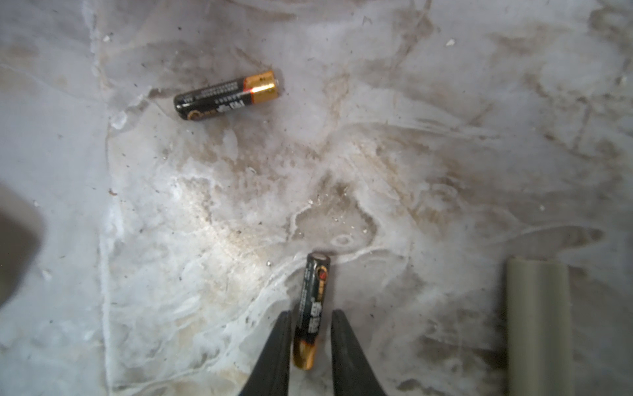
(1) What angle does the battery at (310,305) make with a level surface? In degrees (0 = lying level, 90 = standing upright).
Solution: 1 deg
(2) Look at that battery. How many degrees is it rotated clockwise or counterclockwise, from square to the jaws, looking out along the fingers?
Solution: Clockwise by 10 deg
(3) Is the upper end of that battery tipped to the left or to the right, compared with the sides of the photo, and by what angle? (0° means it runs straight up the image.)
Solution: To the right by 9 deg
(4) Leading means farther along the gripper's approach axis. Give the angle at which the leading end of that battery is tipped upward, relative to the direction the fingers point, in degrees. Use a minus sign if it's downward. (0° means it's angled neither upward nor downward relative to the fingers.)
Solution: 65
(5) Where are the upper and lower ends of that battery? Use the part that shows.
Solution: (319,252) and (301,369)
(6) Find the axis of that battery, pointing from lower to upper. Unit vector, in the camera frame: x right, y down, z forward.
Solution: [0.16, -0.99, -0.04]
